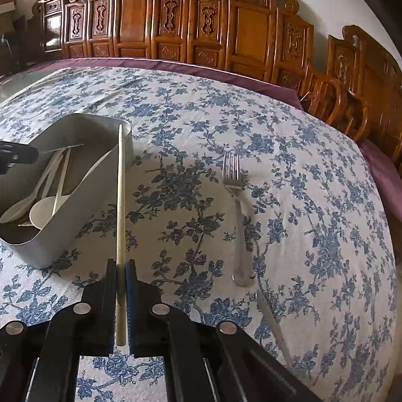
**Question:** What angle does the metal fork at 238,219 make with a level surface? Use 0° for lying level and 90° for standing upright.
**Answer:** 0°

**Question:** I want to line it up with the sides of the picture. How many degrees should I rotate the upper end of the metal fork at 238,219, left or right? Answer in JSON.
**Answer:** {"turn": "right", "degrees": 5}

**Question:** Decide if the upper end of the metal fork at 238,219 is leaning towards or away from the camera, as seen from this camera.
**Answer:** away

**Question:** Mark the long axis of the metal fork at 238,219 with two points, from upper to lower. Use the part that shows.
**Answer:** 228,151 and 241,287

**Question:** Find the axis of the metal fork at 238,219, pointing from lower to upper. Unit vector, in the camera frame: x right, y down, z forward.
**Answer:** [0.01, -0.76, 0.65]

